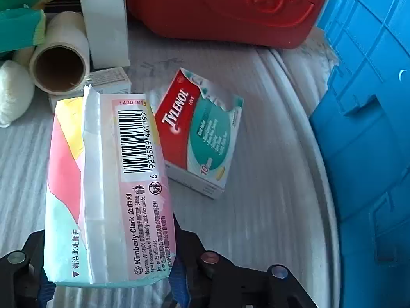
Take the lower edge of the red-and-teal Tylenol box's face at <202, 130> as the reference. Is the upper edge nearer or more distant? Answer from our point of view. More distant.
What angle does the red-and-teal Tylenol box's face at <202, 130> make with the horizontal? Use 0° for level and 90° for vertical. 1 degree.
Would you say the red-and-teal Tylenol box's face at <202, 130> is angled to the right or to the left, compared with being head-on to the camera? Right.
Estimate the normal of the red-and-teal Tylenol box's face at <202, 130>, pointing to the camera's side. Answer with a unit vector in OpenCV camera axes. (0.38, -0.48, -0.79)
